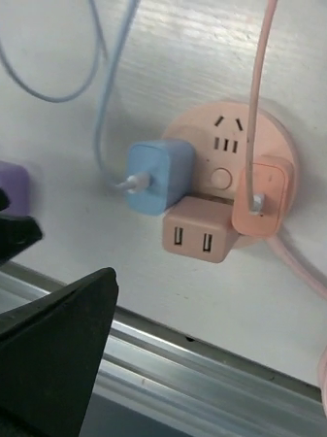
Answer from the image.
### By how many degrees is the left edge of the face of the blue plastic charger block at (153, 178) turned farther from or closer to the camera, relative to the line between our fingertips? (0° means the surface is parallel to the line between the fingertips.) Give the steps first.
Normal (right, down, forward): (-0.45, 0.25, -0.86)
Line between the fingertips: (0.98, 0.00, -0.20)
Result: Farther from the camera by 15°.

